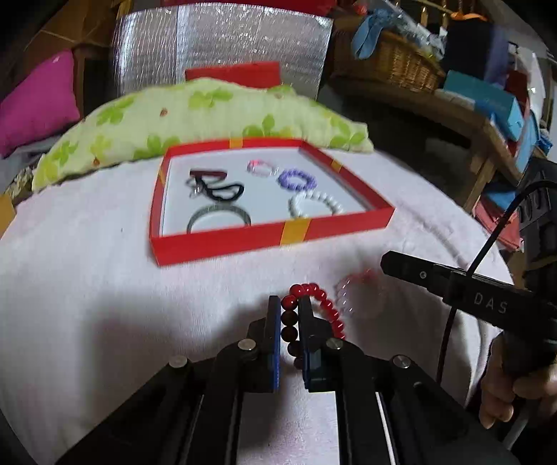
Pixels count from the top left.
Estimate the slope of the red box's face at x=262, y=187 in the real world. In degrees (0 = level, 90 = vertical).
1 degree
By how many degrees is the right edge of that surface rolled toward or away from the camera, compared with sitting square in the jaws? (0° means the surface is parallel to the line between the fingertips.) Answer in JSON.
{"direction": "away", "degrees": 7}
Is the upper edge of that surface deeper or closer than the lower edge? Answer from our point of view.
Deeper
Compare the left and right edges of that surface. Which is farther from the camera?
Right
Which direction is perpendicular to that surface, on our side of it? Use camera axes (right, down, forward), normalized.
[0.11, -0.77, -0.63]
